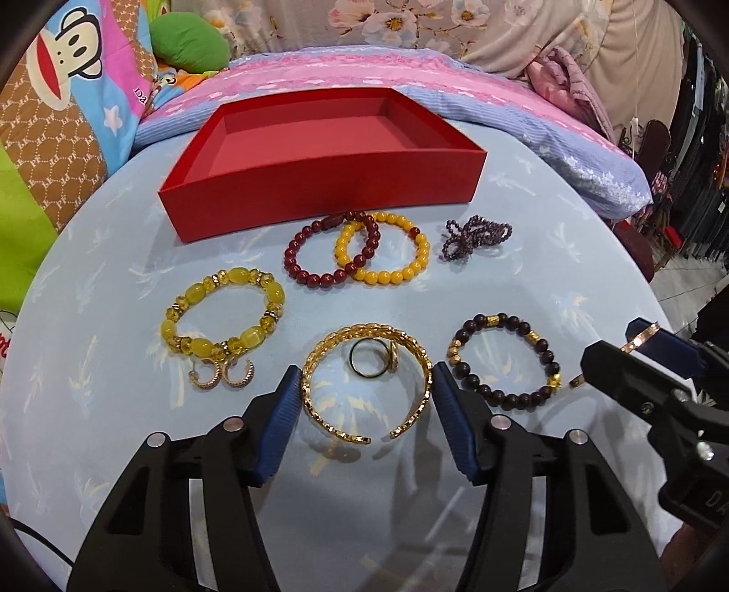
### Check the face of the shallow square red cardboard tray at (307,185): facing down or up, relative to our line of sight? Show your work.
Normal (right, down, forward): (0.24, 0.81, -0.54)
Result: Down

